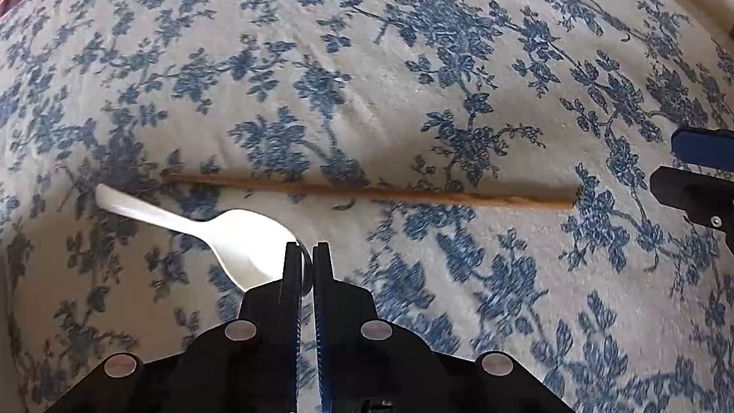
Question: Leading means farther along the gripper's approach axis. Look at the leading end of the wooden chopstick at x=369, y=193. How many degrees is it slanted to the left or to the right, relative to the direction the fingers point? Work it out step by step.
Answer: Ends: left x=161, y=176; right x=575, y=204
Axis, right to left (right, down, forward): x=-0.99, y=-0.08, z=0.09
Fingers: x=-0.16, y=-0.38, z=0.91
Result: 74° to the left

